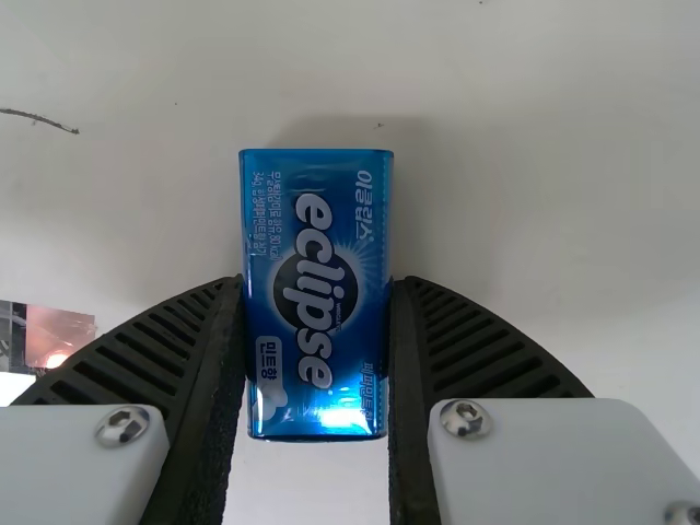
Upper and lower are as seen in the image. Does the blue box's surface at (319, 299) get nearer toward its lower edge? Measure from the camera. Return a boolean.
false
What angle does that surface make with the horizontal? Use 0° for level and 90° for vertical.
2 degrees
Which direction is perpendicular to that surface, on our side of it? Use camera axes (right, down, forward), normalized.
[0.00, 0.13, -0.99]
